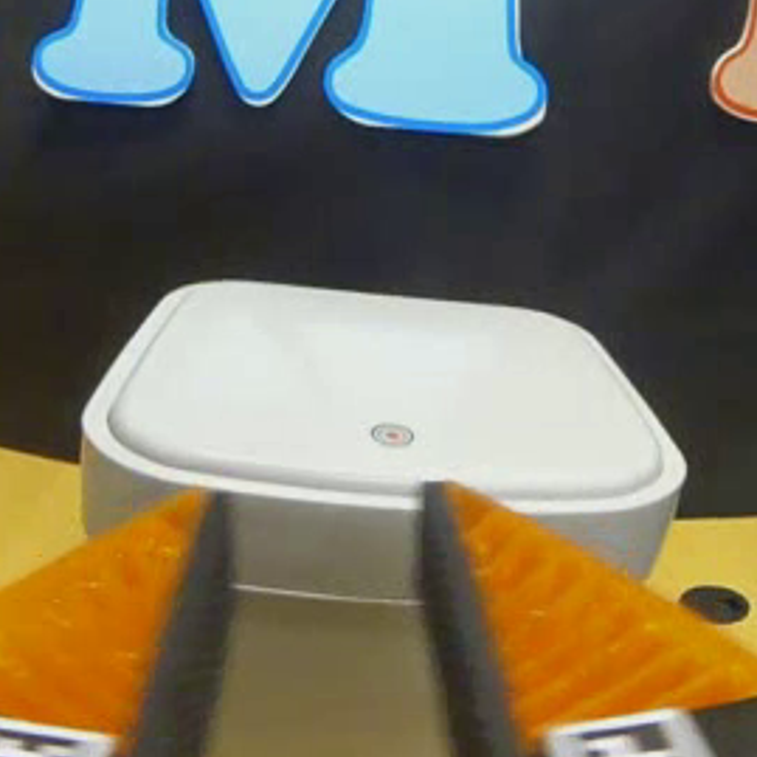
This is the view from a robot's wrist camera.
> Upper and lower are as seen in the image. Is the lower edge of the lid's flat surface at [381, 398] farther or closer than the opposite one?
closer
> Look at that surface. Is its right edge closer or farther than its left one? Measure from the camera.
farther
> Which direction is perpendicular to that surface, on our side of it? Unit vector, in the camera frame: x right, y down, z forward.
[0.12, -0.90, -0.42]
